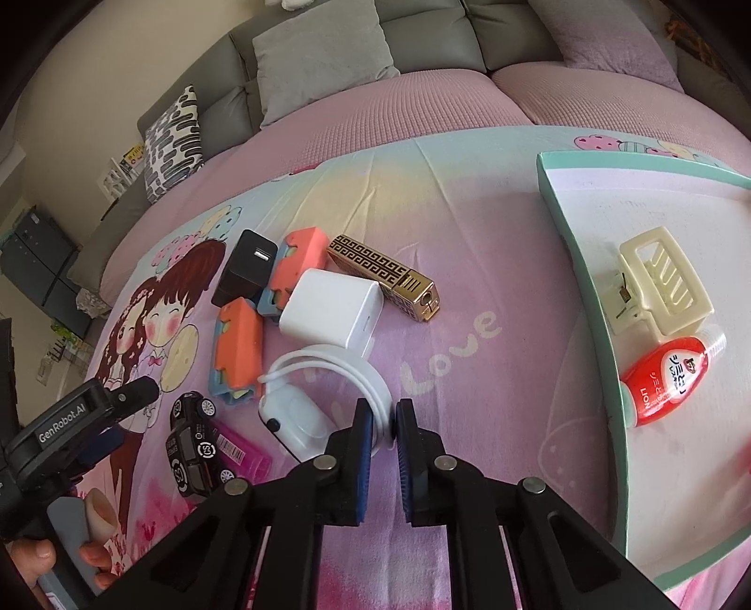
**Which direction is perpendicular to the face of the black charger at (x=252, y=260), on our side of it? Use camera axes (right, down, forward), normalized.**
(0.67, -0.40, -0.62)

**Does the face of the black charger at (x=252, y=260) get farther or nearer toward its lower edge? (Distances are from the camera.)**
Nearer.

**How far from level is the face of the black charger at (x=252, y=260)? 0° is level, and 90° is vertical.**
63°.

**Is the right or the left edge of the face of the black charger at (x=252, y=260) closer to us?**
Left.

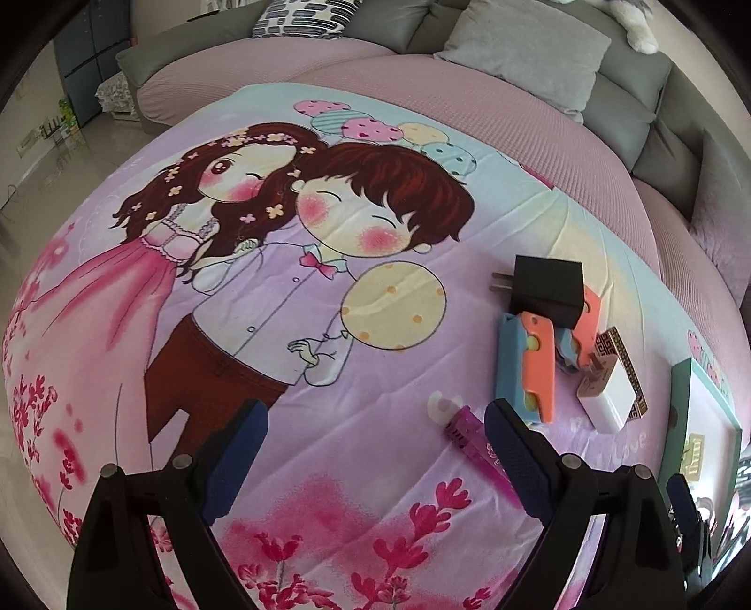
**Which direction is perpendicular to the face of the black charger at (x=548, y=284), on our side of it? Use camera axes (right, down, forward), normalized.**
(-0.33, -0.57, -0.75)

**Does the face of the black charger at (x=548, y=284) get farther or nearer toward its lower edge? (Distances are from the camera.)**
Nearer.

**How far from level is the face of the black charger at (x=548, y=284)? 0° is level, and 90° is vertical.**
28°.

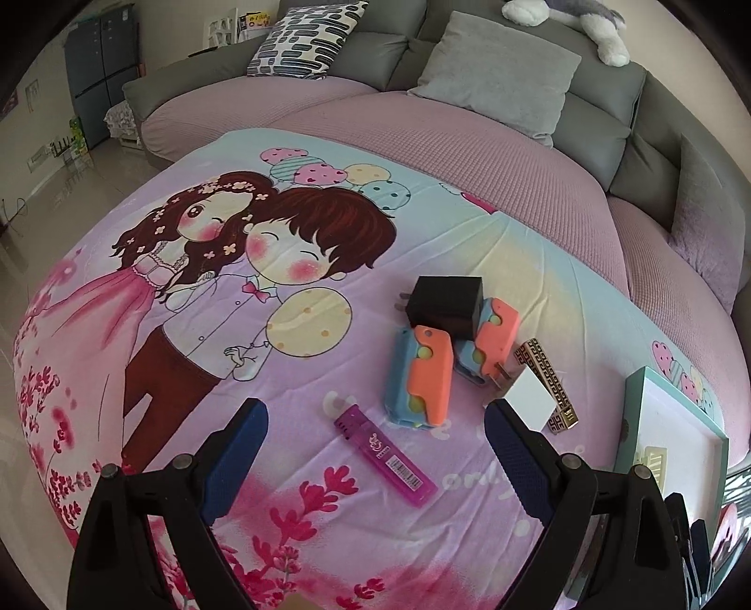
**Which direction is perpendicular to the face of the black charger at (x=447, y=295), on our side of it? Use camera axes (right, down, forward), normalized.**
(-0.34, -0.67, -0.66)

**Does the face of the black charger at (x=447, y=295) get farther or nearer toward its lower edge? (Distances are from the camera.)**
Nearer.

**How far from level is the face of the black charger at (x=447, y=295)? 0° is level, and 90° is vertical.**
29°.

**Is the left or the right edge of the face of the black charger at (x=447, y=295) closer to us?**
Right.

